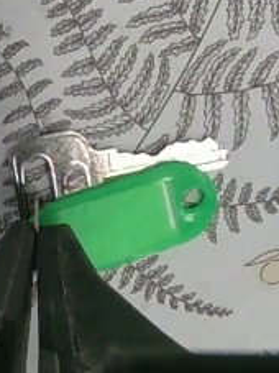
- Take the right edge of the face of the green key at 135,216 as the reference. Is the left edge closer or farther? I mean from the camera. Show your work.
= Normal (right, down, forward): x=0.26, y=0.24, z=-0.94
Result: Closer
